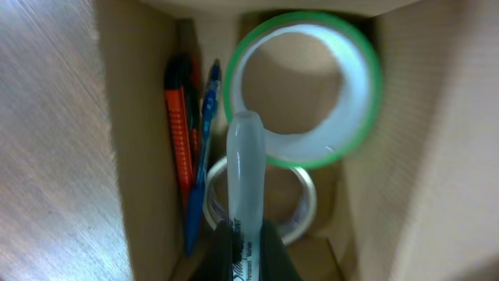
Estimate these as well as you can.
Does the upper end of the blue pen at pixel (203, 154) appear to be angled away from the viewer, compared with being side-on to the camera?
No
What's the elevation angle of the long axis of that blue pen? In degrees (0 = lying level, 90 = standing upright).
14°
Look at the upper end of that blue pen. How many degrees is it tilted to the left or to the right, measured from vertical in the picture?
Right by 8°
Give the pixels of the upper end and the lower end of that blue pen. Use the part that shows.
(216, 60) and (189, 254)
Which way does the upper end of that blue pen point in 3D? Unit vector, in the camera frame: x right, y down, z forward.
(0.15, -0.98, -0.09)
